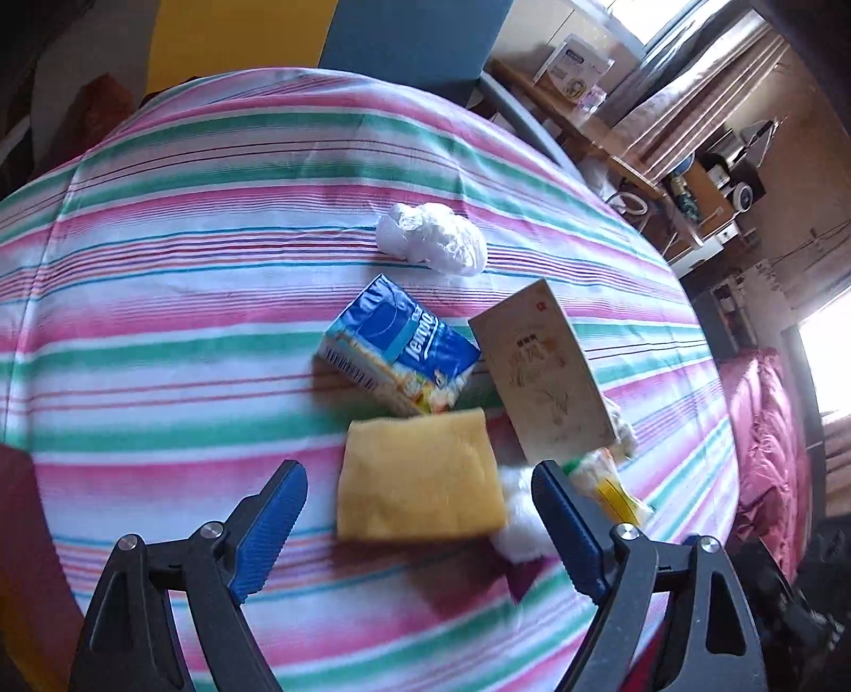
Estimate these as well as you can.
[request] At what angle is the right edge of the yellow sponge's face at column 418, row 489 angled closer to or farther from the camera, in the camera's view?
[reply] Farther from the camera by 2 deg
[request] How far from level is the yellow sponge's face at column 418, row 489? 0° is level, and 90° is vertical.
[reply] 20 deg
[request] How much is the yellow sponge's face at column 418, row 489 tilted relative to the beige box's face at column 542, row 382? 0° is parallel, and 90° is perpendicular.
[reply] 38 deg
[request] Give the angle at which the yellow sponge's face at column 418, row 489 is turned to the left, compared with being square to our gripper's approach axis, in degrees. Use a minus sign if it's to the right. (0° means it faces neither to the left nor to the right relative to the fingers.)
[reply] -2
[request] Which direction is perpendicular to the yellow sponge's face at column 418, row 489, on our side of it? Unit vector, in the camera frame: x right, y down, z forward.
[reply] x=0.06, y=-0.36, z=-0.93
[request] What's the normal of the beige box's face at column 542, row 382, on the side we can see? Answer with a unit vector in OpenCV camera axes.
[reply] x=-0.49, y=-0.02, z=-0.87
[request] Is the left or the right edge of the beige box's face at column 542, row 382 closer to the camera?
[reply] The right edge
